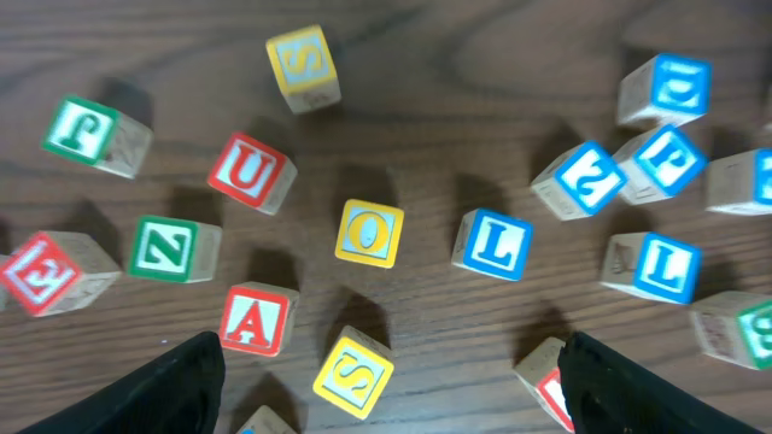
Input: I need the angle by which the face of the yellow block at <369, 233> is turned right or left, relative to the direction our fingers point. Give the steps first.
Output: Normal (right, down, forward): (0.03, -0.08, -1.00)
Fingers: (0.01, -0.44, 0.90)
Result: 2 degrees right
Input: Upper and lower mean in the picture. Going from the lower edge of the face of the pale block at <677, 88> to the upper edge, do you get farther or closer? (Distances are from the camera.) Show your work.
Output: Normal (right, down, forward): (0.03, -0.08, -1.00)
Result: Farther
